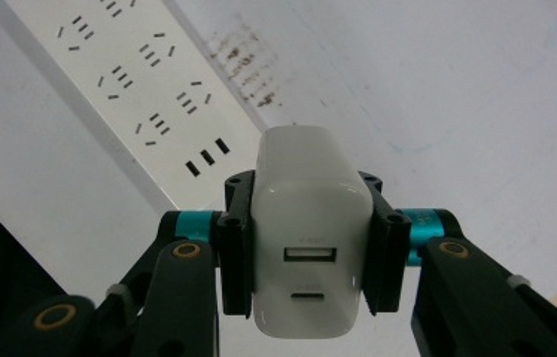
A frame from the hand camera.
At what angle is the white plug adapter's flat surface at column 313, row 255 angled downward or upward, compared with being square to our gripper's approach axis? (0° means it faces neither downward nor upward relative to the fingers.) Down by 2 degrees.
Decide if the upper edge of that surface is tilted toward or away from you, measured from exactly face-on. Toward.
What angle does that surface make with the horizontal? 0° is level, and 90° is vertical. 12 degrees.
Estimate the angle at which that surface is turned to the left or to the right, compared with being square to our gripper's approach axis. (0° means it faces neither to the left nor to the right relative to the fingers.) Left by 1 degree.
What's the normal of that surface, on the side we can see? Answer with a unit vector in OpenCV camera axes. [0.02, 0.33, -0.94]
